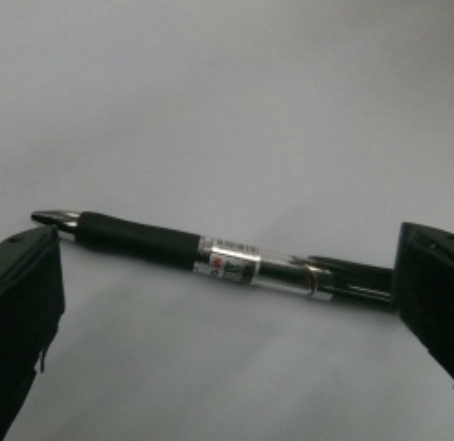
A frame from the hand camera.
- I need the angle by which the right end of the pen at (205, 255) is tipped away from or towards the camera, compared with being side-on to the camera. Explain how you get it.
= Ends: right (391, 294); left (31, 218)
Axis, left to right (right, down, forward): (0.98, 0.21, 0.08)
Result: 3 degrees away
